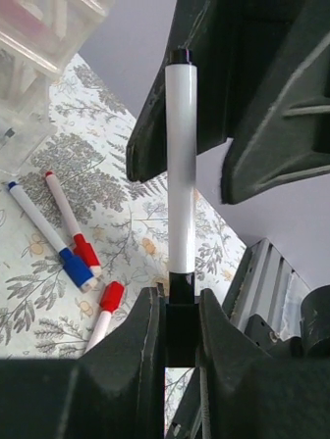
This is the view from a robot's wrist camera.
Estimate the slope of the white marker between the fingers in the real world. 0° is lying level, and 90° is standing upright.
37 degrees.
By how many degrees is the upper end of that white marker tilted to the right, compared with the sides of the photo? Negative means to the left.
-1
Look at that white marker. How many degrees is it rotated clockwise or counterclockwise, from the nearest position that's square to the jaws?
1 degree CCW.
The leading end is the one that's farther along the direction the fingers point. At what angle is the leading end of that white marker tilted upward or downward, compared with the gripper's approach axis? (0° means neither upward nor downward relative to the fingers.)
49 degrees up.
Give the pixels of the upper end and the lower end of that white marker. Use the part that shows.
(180, 49) and (183, 303)
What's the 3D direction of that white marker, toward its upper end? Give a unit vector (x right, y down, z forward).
(-0.02, -0.99, -0.11)
